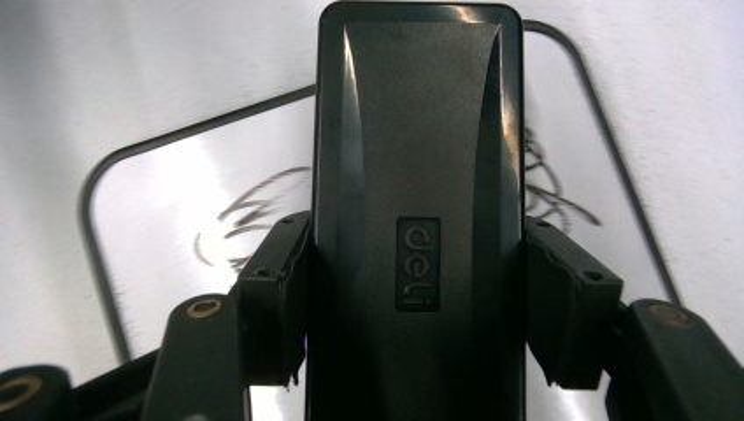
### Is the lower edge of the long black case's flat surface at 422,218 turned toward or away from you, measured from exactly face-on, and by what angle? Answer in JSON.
{"direction": "toward", "degrees": 2}

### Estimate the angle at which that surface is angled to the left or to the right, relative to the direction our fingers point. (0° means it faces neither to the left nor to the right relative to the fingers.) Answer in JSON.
{"direction": "left", "degrees": 1}

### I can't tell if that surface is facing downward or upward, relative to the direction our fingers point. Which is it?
Up.

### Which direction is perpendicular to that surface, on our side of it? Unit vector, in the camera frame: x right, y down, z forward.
(-0.01, -0.05, -1.00)

